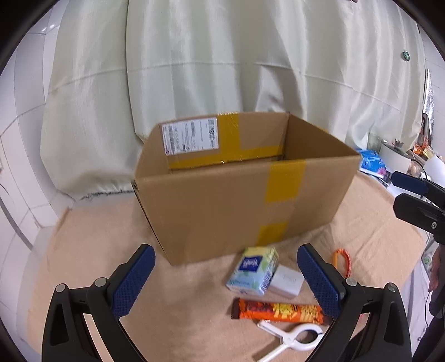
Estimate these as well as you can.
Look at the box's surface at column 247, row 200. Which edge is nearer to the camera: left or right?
The left edge
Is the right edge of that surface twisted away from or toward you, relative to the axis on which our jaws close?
Away
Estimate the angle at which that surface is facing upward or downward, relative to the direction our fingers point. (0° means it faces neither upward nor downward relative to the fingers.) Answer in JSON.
{"direction": "down", "degrees": 25}
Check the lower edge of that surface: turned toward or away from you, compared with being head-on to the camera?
Away
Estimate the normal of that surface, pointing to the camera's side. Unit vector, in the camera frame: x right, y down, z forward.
[0.20, 0.58, -0.79]
